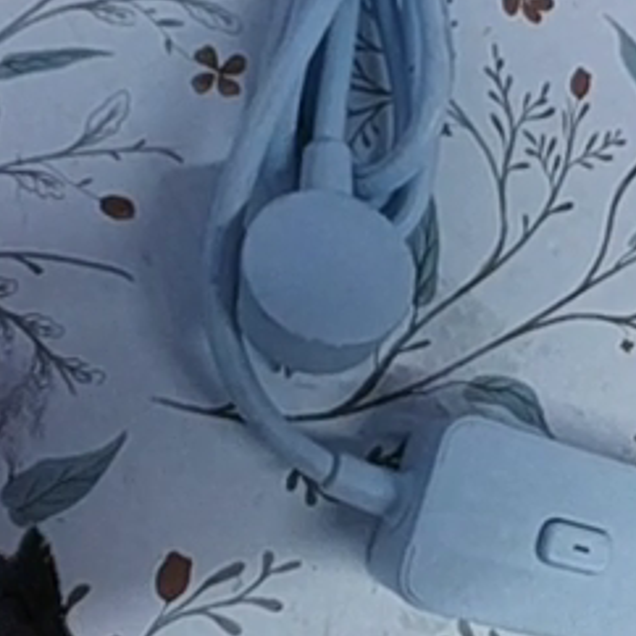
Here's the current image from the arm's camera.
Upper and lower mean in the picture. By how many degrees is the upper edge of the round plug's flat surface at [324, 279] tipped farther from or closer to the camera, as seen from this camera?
Farther by 26°.
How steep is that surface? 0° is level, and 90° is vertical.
16°.
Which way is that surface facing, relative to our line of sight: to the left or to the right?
Right.
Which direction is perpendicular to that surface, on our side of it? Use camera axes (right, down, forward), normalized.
(0.28, -0.39, -0.88)
